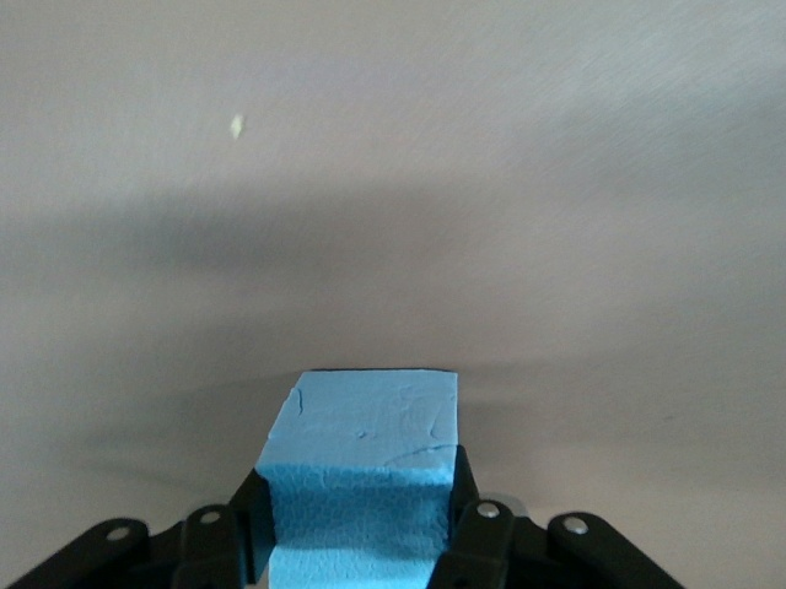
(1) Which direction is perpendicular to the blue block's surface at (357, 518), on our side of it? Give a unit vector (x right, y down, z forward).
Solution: [-0.07, 0.20, -0.98]
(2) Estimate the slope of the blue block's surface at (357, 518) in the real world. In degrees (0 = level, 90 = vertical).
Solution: 5°
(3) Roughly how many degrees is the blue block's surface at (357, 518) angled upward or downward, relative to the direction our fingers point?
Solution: 5° down
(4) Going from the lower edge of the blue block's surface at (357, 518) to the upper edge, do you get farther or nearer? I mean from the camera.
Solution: nearer
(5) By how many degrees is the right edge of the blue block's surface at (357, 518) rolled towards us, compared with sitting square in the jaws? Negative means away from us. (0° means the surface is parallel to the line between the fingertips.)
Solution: 4
